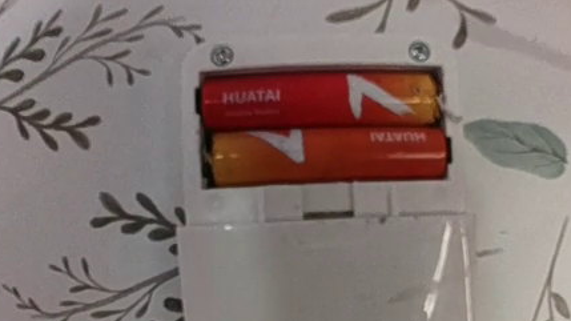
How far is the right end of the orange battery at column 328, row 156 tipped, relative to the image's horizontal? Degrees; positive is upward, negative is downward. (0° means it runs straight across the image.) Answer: 3
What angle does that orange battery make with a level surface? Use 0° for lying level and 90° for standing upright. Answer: 2 deg
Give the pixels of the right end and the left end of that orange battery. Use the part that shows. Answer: column 447, row 152 and column 208, row 164
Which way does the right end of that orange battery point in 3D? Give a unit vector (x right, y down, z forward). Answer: [1.00, -0.06, -0.02]
